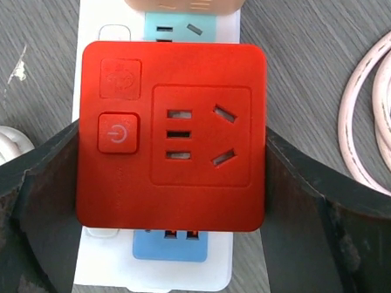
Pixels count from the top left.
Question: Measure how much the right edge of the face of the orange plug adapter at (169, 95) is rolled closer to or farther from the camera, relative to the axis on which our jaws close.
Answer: 0 degrees

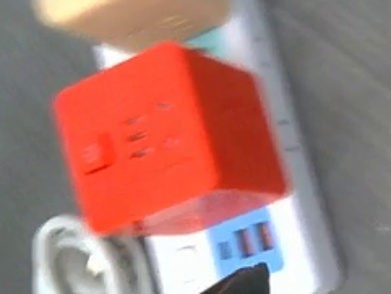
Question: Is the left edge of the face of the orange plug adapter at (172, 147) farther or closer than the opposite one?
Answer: farther

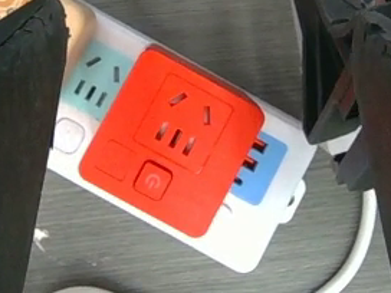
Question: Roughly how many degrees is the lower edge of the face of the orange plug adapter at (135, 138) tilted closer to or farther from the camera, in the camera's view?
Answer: farther by 10 degrees

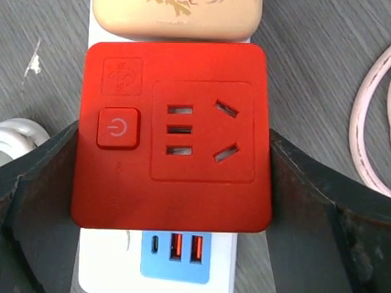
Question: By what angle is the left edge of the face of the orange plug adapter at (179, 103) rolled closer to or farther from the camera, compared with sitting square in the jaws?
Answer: farther by 2 degrees

